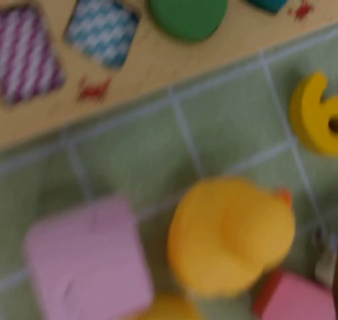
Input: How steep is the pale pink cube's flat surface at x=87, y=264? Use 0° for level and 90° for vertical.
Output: 1 degree
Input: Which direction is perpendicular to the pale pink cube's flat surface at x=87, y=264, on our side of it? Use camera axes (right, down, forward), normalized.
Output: x=0.17, y=-0.07, z=-0.98
